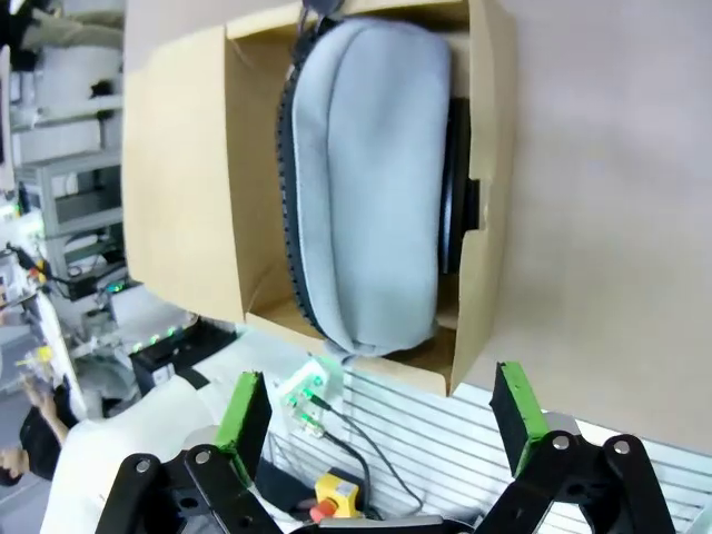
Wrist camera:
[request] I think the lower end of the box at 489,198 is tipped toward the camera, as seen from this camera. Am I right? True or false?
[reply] false
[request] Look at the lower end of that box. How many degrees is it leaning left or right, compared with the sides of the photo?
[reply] 5° left
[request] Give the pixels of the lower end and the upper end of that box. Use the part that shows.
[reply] 463,395 and 495,0
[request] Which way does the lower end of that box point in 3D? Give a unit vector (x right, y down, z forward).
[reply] (0.00, 0.94, 0.35)
